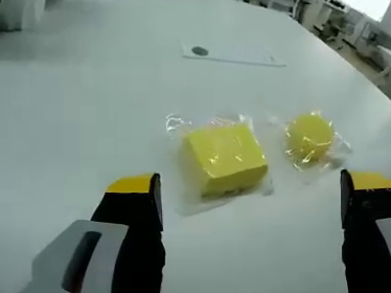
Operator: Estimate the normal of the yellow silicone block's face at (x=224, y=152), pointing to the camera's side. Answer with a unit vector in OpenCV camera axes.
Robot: x=0.18, y=-0.61, z=-0.77
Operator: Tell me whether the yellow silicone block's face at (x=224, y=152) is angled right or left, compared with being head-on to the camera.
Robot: Right
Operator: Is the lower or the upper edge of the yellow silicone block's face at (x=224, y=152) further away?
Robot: The upper edge
